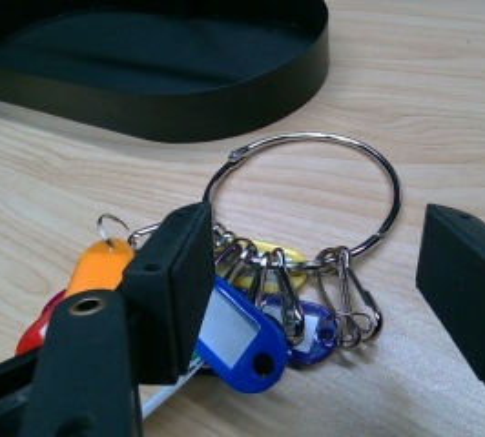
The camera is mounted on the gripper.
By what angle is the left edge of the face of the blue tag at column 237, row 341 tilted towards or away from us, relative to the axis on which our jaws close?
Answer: 12° away
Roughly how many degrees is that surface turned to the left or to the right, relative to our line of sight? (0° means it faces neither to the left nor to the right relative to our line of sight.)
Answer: 18° left
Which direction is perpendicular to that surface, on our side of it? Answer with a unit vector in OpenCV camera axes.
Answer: (-0.29, -0.31, -0.91)
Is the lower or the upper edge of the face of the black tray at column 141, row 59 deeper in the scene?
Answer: upper
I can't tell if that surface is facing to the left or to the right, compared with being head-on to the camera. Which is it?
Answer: left
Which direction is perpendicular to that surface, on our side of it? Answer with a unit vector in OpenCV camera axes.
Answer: (-0.18, -0.65, -0.74)
